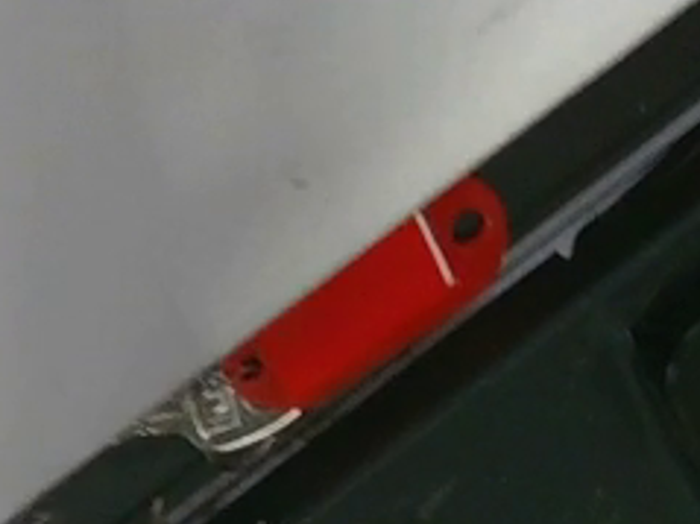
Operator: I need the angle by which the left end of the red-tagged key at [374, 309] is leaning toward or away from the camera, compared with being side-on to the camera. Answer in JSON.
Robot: {"direction": "toward", "degrees": 7}
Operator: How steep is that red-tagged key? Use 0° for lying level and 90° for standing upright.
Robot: 1°
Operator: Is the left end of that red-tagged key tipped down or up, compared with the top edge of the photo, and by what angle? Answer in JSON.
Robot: {"direction": "down", "degrees": 36}
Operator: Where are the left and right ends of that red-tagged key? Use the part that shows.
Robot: [244, 402] and [509, 213]
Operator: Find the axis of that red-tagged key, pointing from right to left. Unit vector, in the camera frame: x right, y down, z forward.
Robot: (-0.81, 0.58, -0.12)
